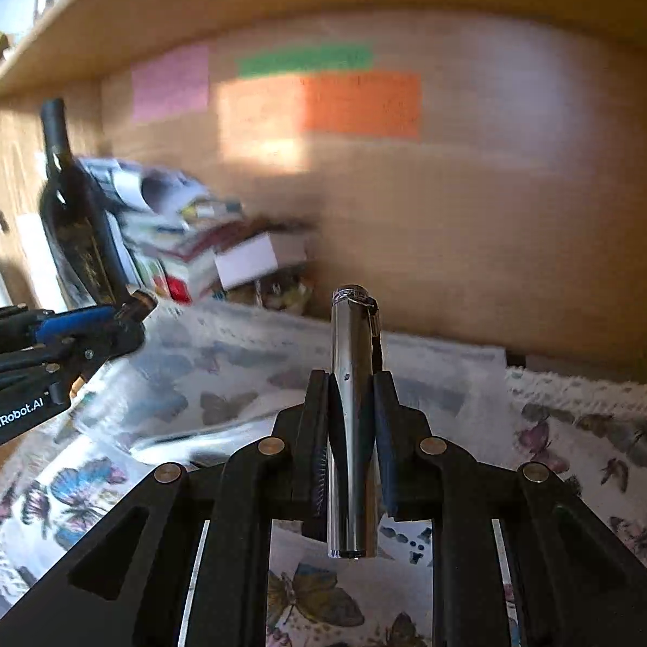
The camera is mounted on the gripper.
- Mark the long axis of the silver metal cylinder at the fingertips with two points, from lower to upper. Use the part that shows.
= (351, 558) and (354, 286)
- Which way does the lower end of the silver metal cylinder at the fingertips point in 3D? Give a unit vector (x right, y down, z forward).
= x=-0.06, y=0.83, z=-0.55
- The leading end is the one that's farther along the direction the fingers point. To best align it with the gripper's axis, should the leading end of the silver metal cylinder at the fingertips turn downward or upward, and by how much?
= turn it 38 degrees down
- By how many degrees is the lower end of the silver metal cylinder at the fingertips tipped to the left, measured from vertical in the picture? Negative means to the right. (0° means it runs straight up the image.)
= 1
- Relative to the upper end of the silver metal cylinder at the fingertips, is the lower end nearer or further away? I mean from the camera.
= nearer
